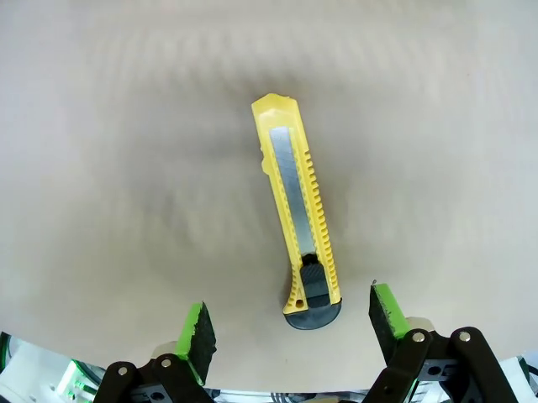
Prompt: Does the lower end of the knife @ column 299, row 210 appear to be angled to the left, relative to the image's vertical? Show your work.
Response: Ends: lower column 322, row 327; upper column 274, row 92
Result: no

